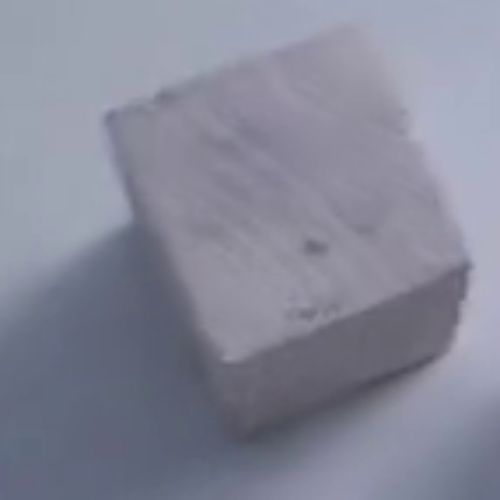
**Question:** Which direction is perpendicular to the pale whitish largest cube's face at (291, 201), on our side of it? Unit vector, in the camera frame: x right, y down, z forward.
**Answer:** (-0.03, -0.34, -0.94)

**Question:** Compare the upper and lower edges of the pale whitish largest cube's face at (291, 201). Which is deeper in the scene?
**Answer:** Upper.

